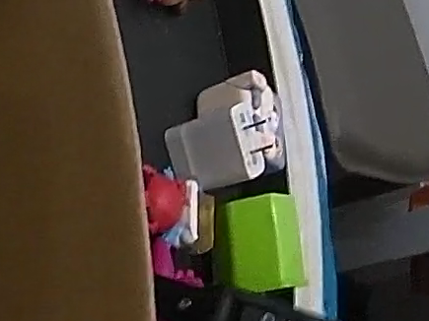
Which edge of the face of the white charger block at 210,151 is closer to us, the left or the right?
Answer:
The right edge
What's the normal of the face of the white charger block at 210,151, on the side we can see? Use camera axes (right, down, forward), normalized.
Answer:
[-0.43, 0.18, -0.88]
